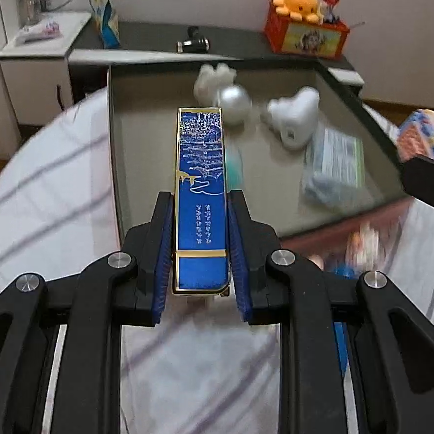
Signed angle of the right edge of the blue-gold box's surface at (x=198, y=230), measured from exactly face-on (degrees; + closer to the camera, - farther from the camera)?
3
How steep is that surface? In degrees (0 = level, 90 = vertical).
20°.
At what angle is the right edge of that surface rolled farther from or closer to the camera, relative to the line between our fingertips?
5° closer.
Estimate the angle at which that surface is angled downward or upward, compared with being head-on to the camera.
11° up.
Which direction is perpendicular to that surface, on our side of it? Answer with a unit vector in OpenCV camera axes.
(0.00, -0.24, -0.97)
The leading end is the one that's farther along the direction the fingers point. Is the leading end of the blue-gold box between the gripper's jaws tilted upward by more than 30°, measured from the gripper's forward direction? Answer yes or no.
Yes.
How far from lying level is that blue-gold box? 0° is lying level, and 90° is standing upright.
15°.
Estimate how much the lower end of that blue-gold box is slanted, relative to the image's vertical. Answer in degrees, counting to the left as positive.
-1
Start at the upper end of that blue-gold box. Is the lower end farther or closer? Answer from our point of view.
Closer.
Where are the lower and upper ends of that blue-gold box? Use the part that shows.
(x=202, y=294) and (x=200, y=107)
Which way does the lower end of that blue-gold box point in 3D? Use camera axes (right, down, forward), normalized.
(0.03, 0.96, -0.27)
